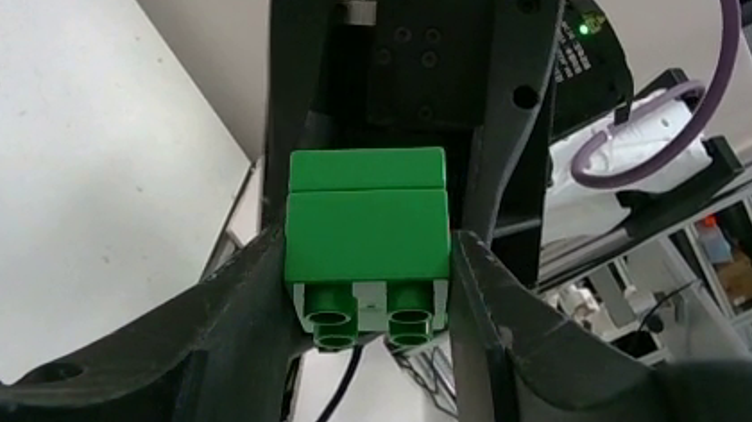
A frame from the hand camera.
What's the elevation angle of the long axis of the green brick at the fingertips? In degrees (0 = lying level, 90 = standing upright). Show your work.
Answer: Ends: right (443,166); left (290,174)
Axis, left to right (right, down, forward): x=1.00, y=-0.05, z=-0.03
Up: x=0.86, y=-0.45, z=-0.24
Result: 63°
